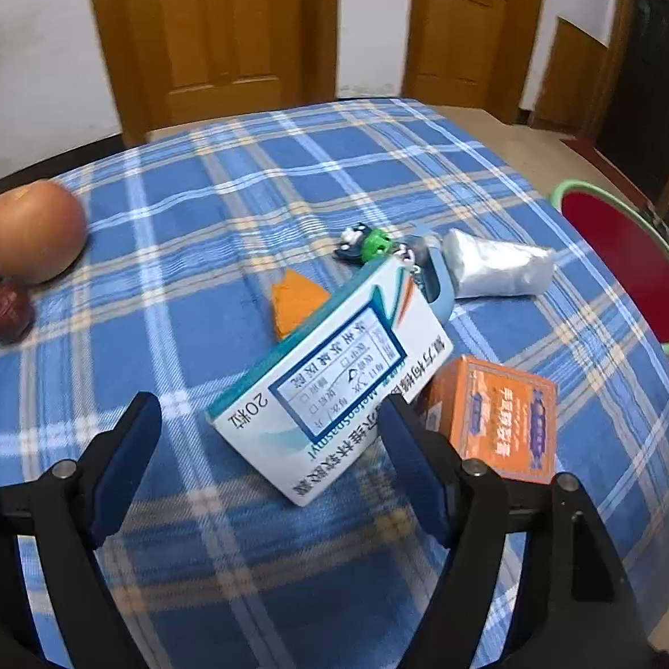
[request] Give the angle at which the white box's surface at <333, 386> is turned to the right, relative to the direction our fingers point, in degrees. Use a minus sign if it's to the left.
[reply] 9
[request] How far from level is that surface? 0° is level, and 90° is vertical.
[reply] 34°.
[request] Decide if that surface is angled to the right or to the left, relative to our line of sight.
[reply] Right.
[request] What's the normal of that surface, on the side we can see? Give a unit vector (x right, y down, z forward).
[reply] [0.34, 0.02, -0.94]
